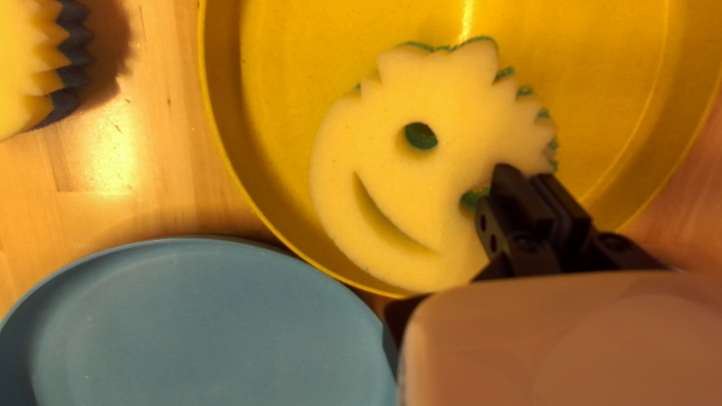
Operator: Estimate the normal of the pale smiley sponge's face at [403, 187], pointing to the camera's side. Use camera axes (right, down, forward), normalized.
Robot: x=-0.13, y=0.32, z=-0.94
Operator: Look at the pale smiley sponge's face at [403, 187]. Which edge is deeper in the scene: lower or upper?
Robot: the lower edge
